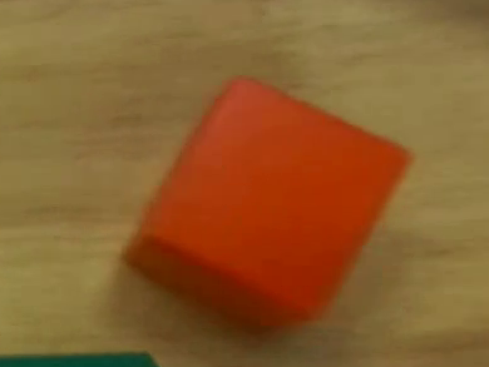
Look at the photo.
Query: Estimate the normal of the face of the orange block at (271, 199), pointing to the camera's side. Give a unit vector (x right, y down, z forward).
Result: (0.23, -0.19, -0.96)
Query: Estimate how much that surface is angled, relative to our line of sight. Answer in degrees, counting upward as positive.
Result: 10
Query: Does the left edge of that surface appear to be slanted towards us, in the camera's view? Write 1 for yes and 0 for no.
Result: 1
